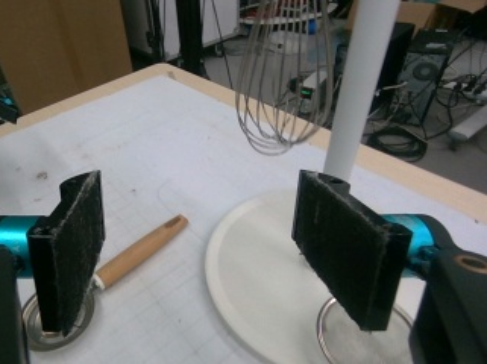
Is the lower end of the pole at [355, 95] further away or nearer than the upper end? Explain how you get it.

Ends: lower [335, 178]; upper [379, 0]
Axis, upper to lower (right, down, forward): x=-0.03, y=0.78, z=0.62
Result: further away

